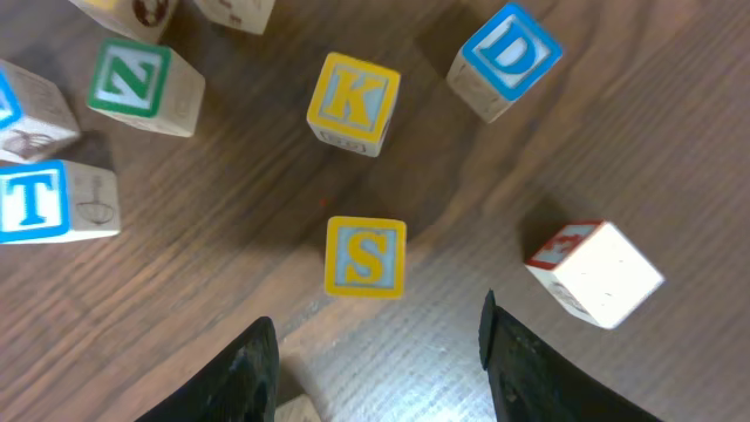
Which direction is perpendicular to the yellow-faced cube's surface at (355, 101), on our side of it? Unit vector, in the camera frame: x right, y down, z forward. (-0.01, -0.07, -1.00)
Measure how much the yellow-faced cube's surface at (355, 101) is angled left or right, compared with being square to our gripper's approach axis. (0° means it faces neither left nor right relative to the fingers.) 1° left
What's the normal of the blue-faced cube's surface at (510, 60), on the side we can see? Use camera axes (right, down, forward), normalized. (-0.01, -0.06, -1.00)
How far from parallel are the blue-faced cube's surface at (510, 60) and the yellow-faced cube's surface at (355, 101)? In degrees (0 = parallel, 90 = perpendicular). 1°
